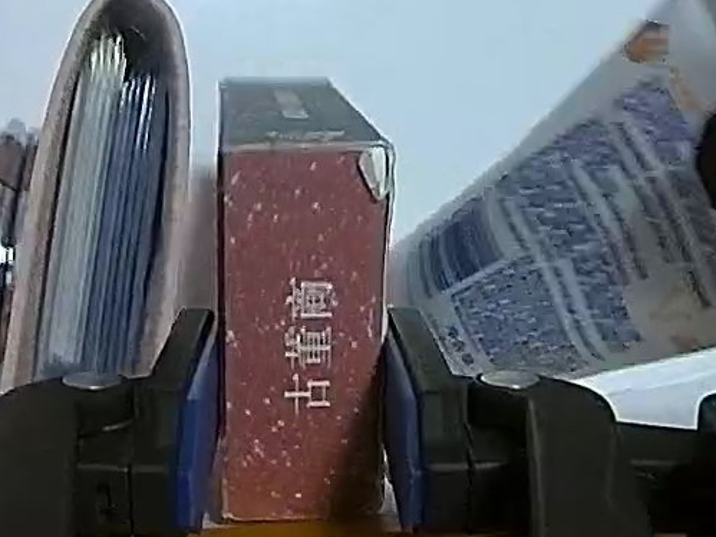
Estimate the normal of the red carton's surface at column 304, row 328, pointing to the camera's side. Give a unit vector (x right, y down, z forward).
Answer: [0.15, 0.09, -0.98]
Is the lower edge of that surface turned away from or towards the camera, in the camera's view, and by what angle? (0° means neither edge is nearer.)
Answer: Away by 9 deg
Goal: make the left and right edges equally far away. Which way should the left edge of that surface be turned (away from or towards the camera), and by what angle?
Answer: Turn it away from the camera by 6 deg
